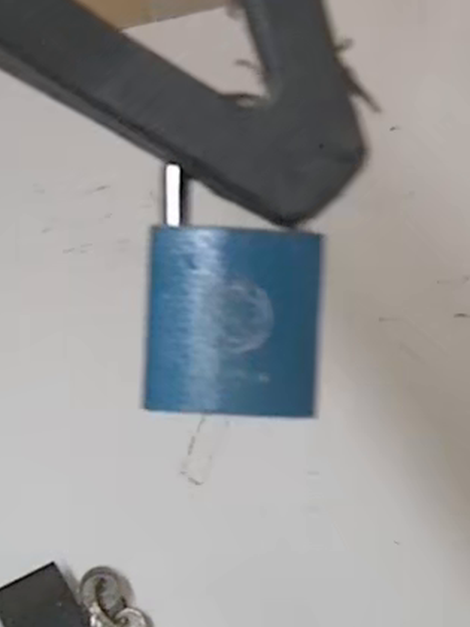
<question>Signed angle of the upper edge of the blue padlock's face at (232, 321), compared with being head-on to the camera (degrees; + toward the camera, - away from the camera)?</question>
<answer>0</answer>
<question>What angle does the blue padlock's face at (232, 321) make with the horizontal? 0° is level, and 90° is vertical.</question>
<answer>46°</answer>
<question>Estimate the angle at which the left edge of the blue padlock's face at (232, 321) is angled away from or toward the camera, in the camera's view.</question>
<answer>toward the camera by 1°</answer>
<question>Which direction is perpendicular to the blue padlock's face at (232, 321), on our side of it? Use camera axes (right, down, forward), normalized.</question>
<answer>[0.03, -0.01, -1.00]</answer>
